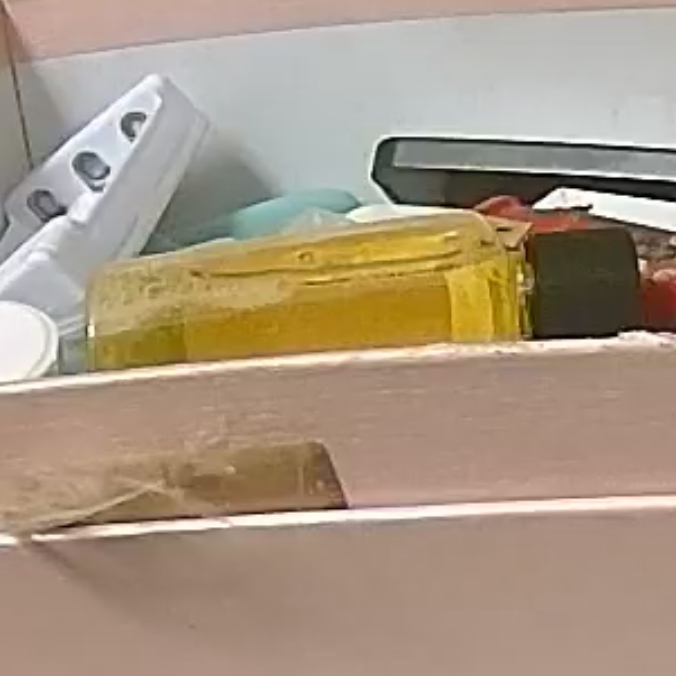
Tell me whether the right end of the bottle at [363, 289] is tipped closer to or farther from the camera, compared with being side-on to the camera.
Closer

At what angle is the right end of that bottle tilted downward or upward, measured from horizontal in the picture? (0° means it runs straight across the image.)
Up by 5°

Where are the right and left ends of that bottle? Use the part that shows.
[643, 269] and [85, 321]

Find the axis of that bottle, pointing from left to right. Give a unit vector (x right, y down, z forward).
(0.98, -0.08, -0.18)

